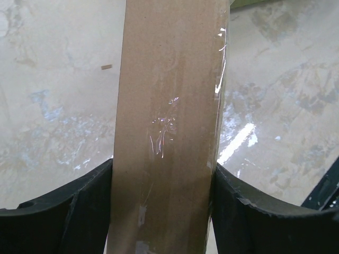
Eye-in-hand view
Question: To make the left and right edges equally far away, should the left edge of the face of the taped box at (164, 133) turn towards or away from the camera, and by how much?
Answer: Turn it towards the camera by 10 degrees.

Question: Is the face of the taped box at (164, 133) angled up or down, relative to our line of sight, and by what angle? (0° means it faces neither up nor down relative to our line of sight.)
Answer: Down by 2 degrees.

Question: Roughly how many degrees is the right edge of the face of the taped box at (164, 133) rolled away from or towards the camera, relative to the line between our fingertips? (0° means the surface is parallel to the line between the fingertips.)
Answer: Towards the camera by 8 degrees.

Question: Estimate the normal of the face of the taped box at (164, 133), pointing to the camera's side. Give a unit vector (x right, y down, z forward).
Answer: x=-0.15, y=0.01, z=-0.99

